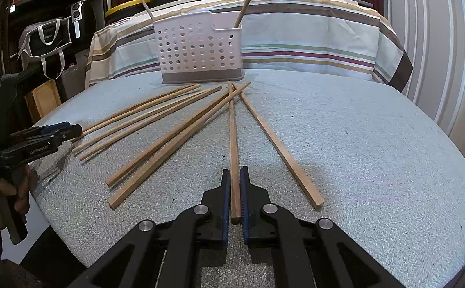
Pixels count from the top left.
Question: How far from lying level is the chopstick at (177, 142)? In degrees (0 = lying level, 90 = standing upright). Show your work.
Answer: Ends: right (249, 81); left (109, 206)
Axis, left to right (right, down, forward): x=0.44, y=-0.57, z=0.70
Up: x=-0.06, y=-0.79, z=-0.61
Result: 0°

